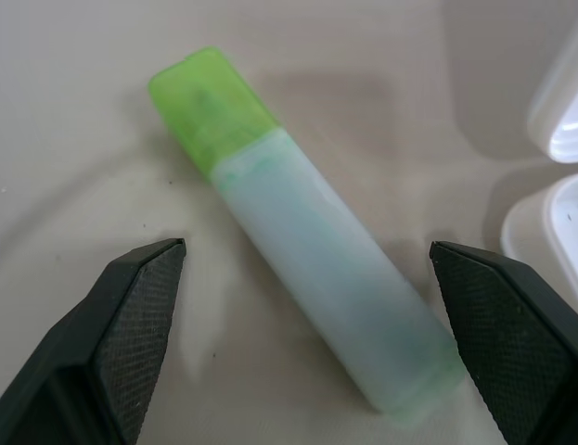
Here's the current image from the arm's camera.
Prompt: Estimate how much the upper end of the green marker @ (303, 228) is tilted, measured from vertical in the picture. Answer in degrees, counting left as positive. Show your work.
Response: Ends: upper (174, 60); lower (437, 404)
Result: 37

